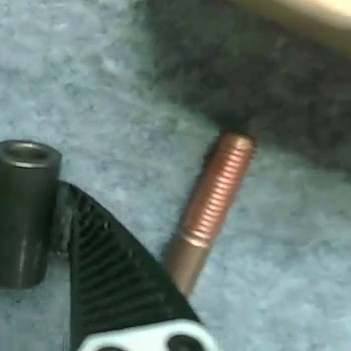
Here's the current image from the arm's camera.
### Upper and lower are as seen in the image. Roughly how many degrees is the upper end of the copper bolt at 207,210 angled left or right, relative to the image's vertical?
24 deg right

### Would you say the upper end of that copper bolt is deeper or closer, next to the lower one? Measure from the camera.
closer

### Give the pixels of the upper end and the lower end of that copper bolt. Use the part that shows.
240,134 and 173,288

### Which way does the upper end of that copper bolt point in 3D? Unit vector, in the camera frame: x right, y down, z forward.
[0.37, -0.90, -0.24]

